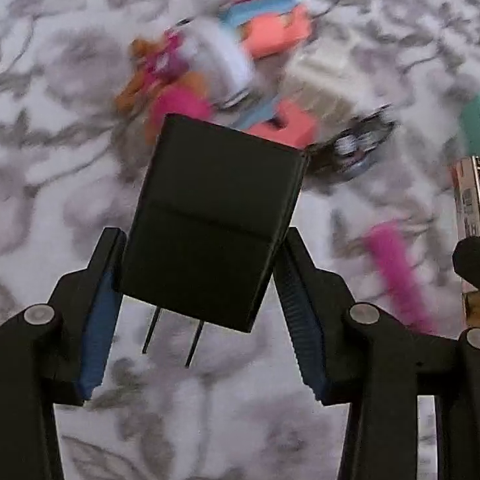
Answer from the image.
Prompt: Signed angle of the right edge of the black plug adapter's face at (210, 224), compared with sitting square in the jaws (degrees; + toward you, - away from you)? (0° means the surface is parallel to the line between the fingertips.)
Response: 4

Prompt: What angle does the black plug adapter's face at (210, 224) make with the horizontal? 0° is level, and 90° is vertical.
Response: 20 degrees.

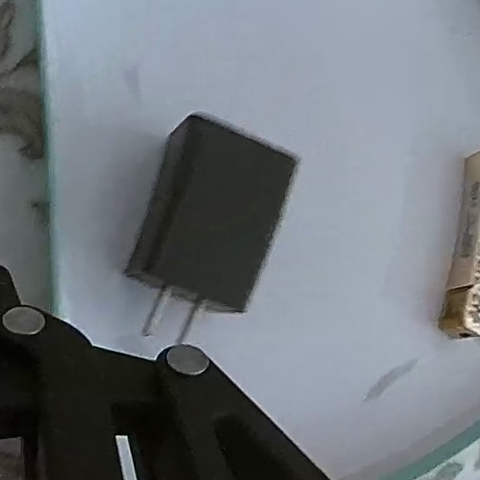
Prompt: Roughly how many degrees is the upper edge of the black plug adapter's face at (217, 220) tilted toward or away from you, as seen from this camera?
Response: Away by 4 degrees.

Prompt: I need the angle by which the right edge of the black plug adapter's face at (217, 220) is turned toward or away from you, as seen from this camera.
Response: Away by 20 degrees.

